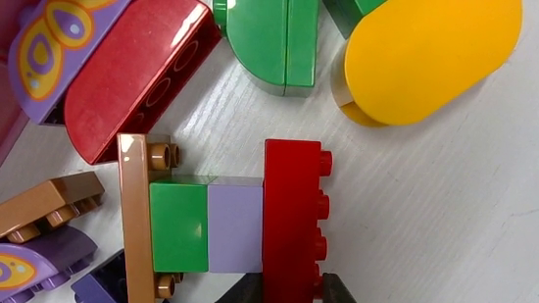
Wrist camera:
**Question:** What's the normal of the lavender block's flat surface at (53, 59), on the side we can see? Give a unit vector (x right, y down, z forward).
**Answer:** [-0.04, 0.03, -1.00]

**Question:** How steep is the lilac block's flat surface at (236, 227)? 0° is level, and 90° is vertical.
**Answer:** 3 degrees.

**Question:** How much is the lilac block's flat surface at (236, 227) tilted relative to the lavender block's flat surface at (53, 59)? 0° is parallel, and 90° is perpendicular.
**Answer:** 5 degrees.

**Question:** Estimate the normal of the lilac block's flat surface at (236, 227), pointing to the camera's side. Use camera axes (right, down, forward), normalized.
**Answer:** [0.04, 0.00, -1.00]

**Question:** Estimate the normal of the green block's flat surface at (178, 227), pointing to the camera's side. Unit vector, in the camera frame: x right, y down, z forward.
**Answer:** [0.03, -0.01, -1.00]

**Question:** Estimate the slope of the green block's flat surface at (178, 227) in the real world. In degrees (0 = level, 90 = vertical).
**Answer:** 3 degrees.

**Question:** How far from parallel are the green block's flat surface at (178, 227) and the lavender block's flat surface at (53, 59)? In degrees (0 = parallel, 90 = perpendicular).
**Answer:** 4 degrees.

